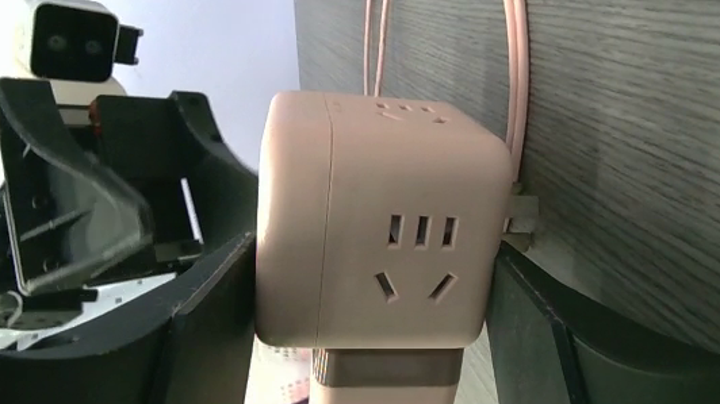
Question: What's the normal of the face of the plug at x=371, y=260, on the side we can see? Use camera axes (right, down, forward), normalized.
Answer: x=0.10, y=0.39, z=-0.92

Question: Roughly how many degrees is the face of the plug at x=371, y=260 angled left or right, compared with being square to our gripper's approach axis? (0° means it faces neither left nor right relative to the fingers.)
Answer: 9° right

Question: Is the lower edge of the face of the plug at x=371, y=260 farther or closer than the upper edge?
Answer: farther

